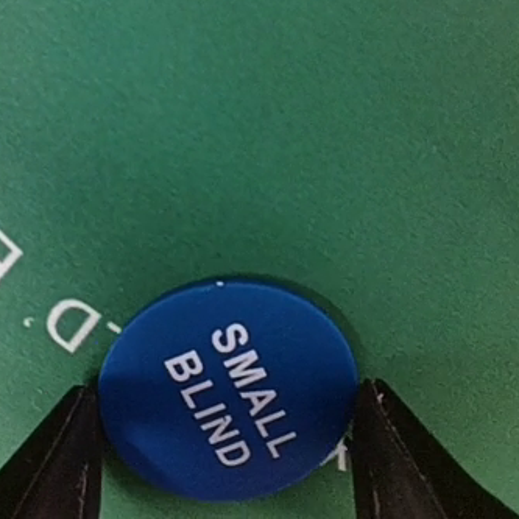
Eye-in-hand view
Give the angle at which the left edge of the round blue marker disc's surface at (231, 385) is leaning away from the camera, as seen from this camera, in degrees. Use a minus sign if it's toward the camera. -3
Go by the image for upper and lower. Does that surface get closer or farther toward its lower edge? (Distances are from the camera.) farther
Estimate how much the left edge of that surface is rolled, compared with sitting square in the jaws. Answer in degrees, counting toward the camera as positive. 2
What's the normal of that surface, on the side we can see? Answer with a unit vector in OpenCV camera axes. (0.10, 0.25, -0.96)
